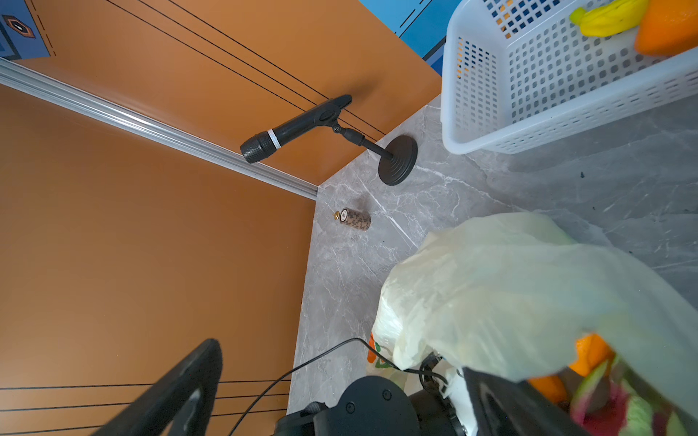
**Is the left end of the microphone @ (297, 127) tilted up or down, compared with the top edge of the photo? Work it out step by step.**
Ends: left (242, 155); right (352, 98)
Result: down

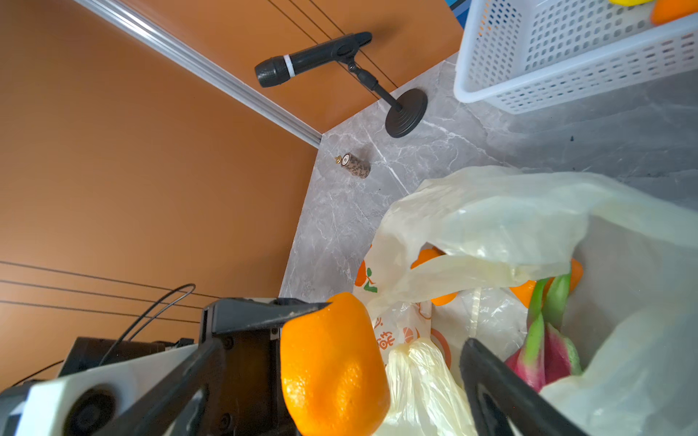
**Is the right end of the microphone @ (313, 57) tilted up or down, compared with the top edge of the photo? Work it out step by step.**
Ends: right (372, 36); left (257, 77)
Result: up

